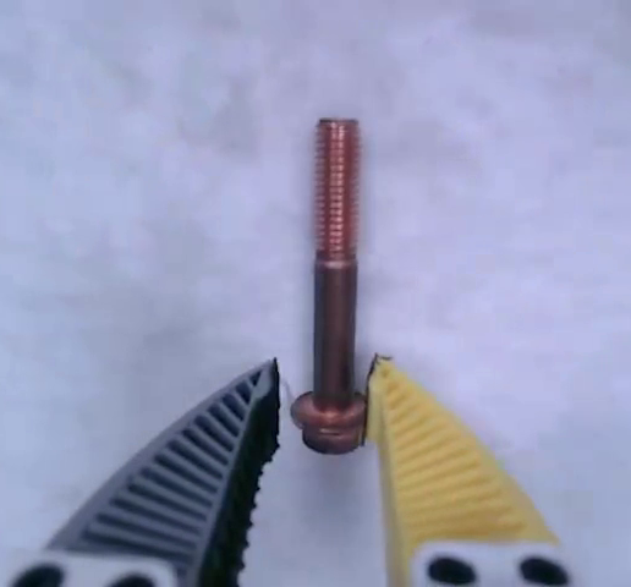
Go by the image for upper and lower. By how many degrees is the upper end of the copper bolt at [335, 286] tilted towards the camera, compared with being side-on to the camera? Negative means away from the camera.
10
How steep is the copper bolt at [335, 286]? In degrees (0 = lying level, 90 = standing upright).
11 degrees
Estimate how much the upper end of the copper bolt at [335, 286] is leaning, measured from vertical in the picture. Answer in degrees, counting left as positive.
-1
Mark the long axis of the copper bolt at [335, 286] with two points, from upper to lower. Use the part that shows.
[338, 119] and [332, 452]
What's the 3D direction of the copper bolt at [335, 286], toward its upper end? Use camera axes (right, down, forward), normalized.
(0.01, -0.99, -0.17)
